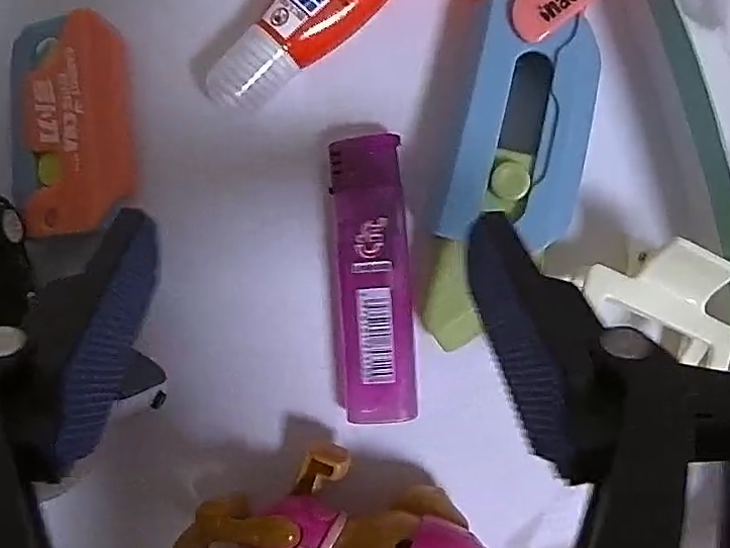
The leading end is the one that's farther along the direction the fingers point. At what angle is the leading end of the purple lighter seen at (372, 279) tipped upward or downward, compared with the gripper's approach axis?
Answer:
up by 55 deg
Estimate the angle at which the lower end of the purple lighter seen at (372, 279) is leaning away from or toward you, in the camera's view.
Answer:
away by 1 deg
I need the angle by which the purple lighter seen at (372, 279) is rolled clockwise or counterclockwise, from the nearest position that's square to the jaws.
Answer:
CCW by 4 deg
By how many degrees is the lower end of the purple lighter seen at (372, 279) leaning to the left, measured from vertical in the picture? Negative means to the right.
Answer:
-4
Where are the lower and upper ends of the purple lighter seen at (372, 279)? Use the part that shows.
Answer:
(381, 423) and (361, 135)
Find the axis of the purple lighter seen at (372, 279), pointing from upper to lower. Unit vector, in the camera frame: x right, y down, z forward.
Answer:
[0.07, 1.00, 0.01]
